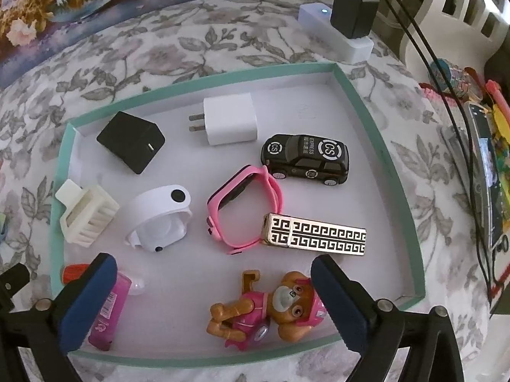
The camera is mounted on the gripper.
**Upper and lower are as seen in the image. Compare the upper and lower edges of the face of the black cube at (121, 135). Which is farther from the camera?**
upper

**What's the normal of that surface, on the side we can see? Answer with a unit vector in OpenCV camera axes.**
[-0.05, -0.37, -0.93]

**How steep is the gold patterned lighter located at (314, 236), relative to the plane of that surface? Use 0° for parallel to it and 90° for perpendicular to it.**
16 deg

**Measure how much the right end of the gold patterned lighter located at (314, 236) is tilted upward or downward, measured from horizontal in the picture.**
10 deg down

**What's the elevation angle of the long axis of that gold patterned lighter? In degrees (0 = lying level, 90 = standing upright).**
12 deg

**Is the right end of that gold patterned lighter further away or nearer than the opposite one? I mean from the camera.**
further away

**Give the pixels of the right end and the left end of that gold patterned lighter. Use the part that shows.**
(365, 245) and (262, 226)

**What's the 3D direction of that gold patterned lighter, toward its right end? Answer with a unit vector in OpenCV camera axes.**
[0.96, 0.21, 0.17]

